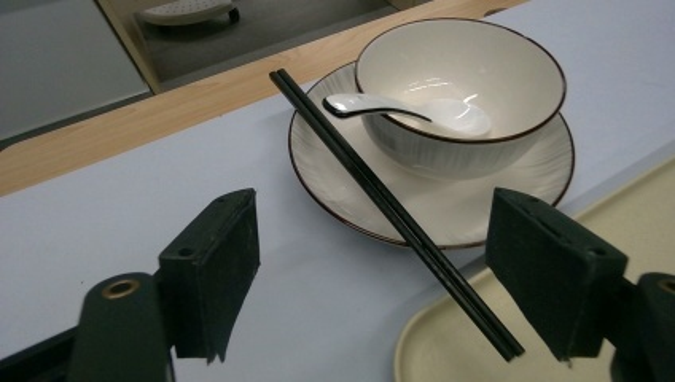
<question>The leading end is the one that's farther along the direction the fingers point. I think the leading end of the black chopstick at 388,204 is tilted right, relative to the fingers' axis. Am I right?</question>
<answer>no</answer>
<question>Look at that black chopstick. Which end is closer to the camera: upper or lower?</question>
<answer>lower</answer>
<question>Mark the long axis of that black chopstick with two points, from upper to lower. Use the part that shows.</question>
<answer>275,70 and 516,357</answer>
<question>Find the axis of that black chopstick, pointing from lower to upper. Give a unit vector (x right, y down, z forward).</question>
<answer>x=-0.53, y=-0.70, z=0.48</answer>
